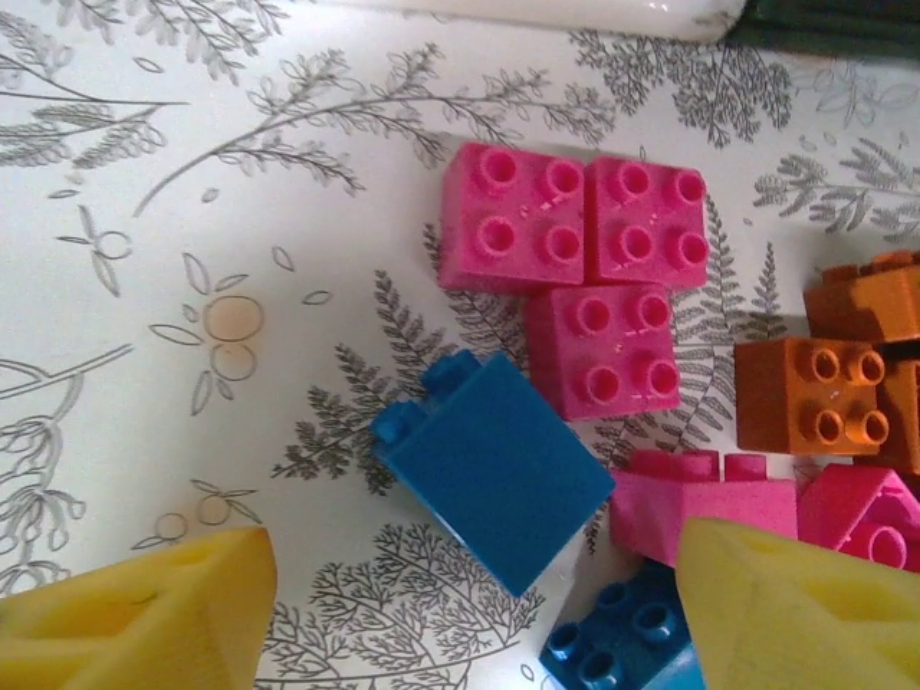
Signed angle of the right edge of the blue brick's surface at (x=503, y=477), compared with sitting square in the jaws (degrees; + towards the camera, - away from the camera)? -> -15
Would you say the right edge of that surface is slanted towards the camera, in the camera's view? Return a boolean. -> False
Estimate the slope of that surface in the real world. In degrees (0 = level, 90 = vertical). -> 2°.
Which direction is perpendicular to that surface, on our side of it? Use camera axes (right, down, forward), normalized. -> [0.23, -0.11, -0.97]
